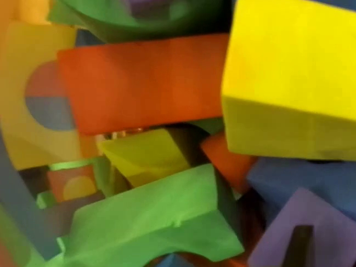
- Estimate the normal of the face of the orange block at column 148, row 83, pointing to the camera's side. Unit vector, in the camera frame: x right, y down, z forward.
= [-0.17, 0.11, -0.98]
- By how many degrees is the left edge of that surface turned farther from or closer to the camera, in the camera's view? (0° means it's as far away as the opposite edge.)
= Farther from the camera by 13°
